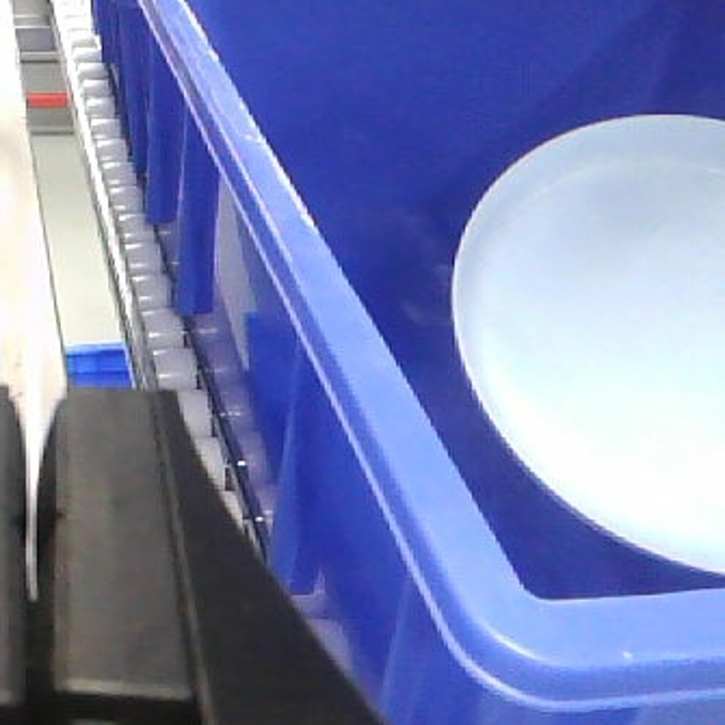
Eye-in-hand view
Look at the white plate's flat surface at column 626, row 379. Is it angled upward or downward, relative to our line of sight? Up
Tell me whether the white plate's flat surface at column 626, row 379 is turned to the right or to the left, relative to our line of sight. Right
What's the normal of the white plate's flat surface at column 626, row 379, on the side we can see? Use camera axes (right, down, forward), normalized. (0.11, -0.38, -0.92)
